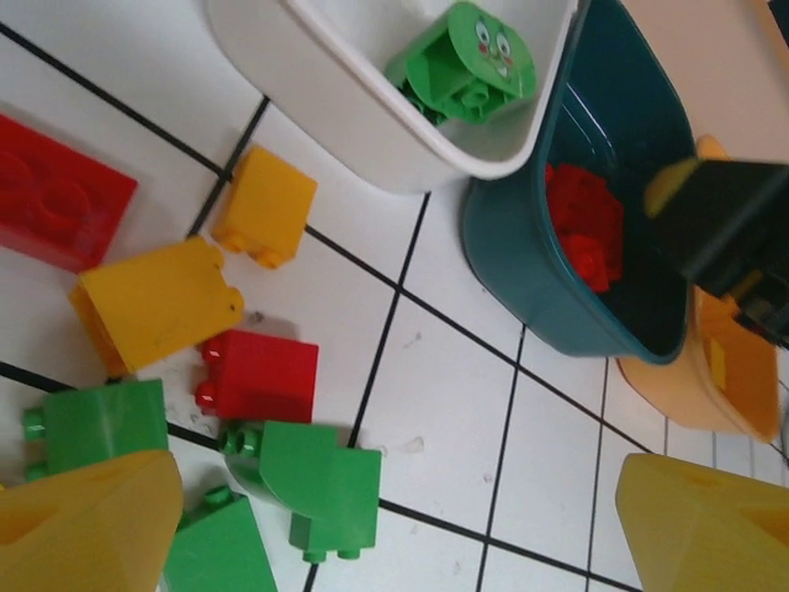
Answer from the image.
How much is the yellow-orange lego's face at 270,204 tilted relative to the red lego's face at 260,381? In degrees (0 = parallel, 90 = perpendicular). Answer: 0°.
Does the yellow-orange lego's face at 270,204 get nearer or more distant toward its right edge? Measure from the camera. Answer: More distant.
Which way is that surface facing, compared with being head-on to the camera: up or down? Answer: Up.
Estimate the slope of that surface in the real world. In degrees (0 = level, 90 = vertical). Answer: 1°.
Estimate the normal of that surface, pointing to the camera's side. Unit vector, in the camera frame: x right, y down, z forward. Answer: [0.61, -0.19, -0.77]
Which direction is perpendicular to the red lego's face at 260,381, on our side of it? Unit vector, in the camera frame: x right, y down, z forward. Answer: [0.62, -0.19, -0.76]
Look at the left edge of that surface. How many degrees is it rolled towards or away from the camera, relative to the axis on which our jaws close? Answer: Towards by 38°.
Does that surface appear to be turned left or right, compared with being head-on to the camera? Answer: Right.
